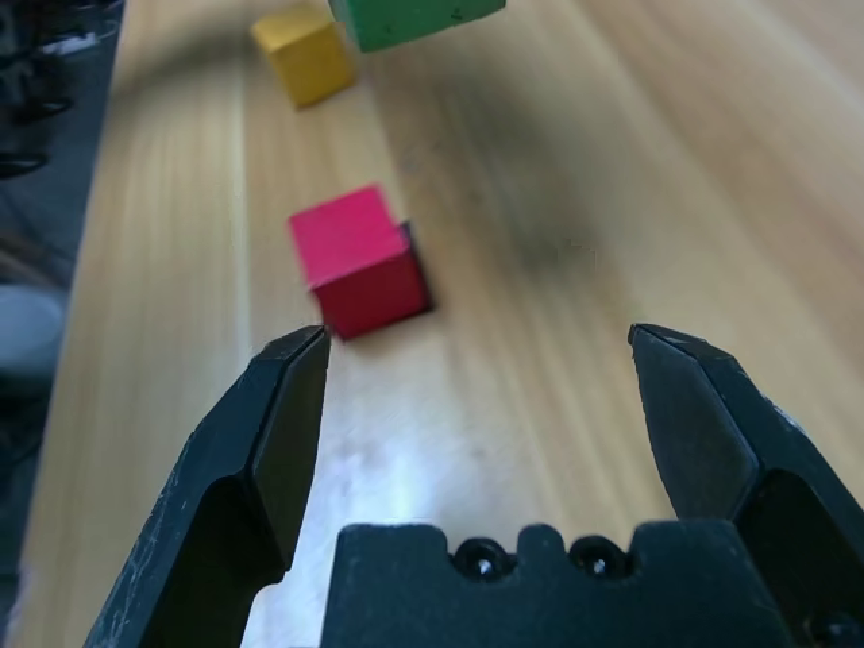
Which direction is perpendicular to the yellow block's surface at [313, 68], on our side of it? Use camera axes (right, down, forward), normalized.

(0.50, 0.68, -0.55)

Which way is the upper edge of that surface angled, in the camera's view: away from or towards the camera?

towards the camera

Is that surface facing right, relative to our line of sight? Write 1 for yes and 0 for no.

1

